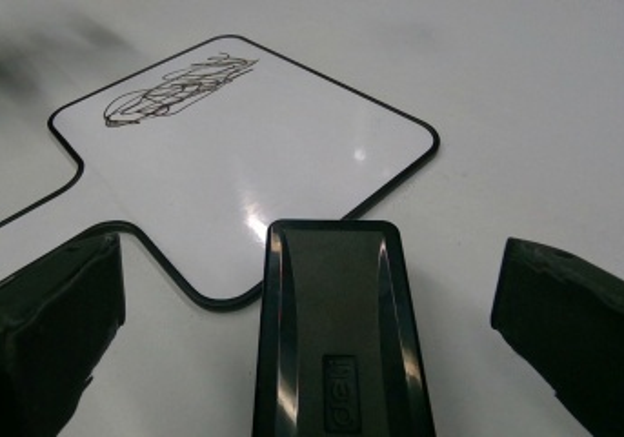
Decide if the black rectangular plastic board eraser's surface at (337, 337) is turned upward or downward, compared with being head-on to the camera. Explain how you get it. Normal (right, down, forward): [0.00, -0.63, -0.77]
Result: Upward
